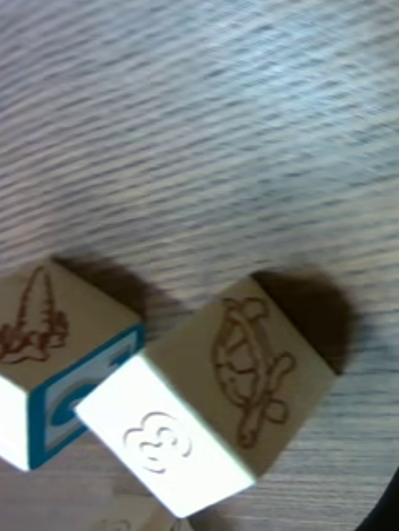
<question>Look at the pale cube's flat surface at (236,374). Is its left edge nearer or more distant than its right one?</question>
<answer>Nearer</answer>
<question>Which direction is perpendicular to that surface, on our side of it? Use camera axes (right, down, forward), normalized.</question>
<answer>x=0.41, y=-0.44, z=-0.79</answer>
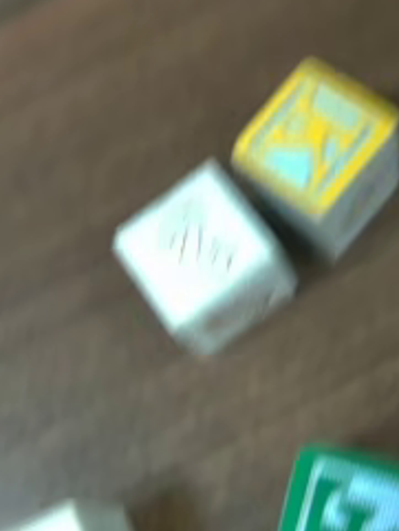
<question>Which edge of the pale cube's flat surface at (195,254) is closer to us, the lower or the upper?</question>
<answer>Lower</answer>
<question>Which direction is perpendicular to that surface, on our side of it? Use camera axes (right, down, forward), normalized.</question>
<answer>x=-0.23, y=-0.28, z=-0.93</answer>
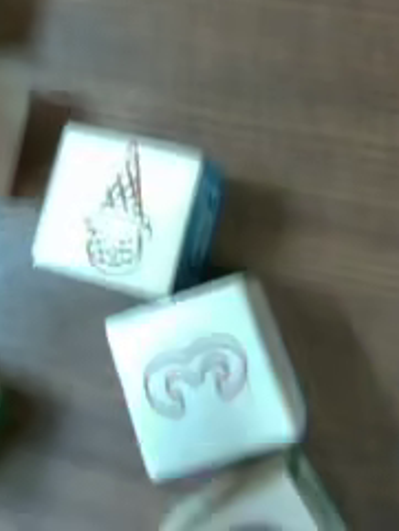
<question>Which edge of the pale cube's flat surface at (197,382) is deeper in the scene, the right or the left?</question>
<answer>Left</answer>
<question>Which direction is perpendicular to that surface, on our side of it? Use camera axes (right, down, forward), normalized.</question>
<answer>x=-0.18, y=-0.01, z=-0.98</answer>
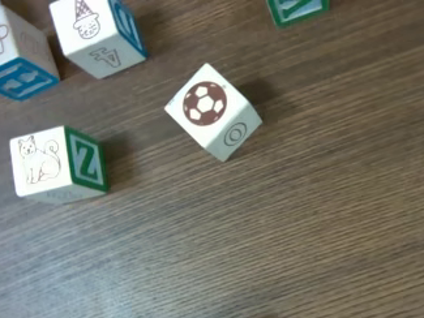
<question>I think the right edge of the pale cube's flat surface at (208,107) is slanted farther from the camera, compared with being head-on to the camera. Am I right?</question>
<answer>No</answer>
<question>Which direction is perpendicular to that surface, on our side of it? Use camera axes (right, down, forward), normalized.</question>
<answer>x=-0.33, y=-0.24, z=-0.91</answer>
